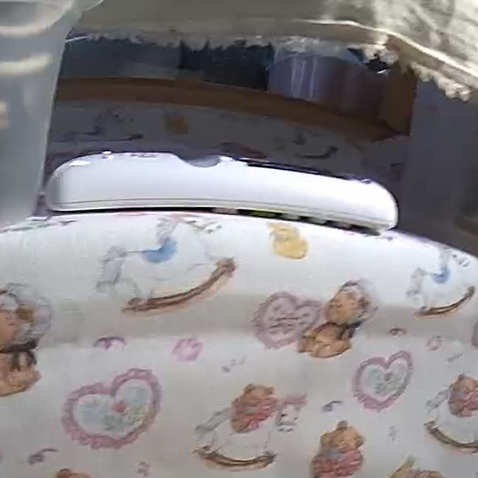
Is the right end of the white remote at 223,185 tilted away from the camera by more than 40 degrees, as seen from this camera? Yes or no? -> no
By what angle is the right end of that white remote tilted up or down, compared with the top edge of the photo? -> down by 5 degrees
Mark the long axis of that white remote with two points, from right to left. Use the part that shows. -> 398,216 and 45,182
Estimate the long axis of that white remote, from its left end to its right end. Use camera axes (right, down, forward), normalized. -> [0.96, 0.10, 0.27]
